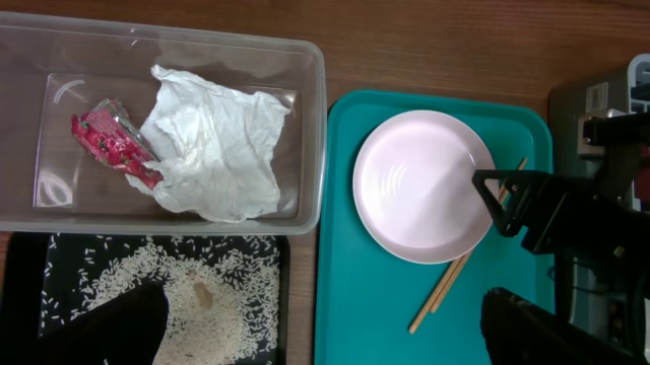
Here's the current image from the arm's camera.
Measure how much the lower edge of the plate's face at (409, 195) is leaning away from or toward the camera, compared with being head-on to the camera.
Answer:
5° toward
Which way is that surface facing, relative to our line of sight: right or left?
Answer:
right
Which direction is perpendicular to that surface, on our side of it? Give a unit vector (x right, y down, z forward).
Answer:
x=0.13, y=-0.11, z=-0.99
